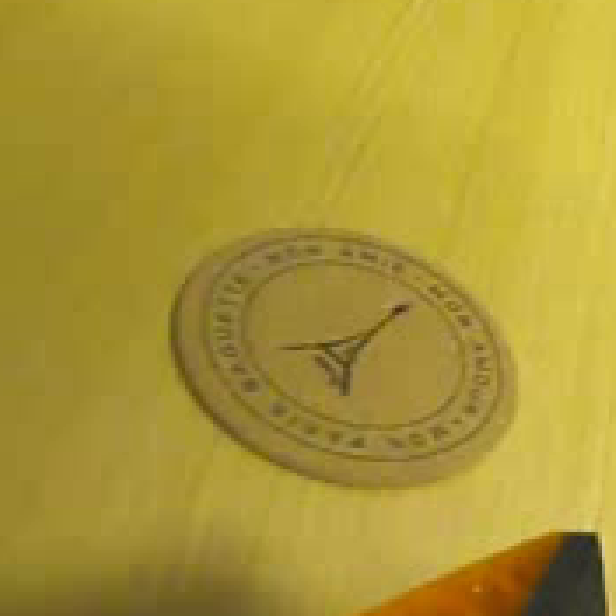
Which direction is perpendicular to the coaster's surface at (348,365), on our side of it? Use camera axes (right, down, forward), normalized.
(0.22, -0.60, -0.77)
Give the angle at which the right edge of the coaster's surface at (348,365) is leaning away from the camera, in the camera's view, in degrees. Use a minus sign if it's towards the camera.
16
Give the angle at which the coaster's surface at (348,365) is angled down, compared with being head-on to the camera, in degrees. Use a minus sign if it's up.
-35
